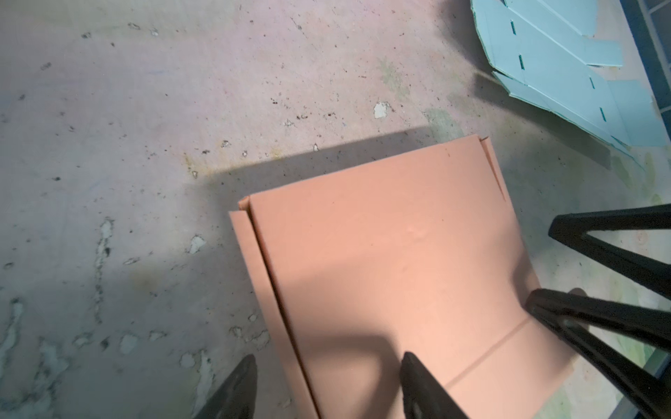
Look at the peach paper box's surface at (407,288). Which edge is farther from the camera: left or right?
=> the right edge
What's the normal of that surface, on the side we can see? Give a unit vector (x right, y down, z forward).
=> [0.37, -0.28, -0.88]
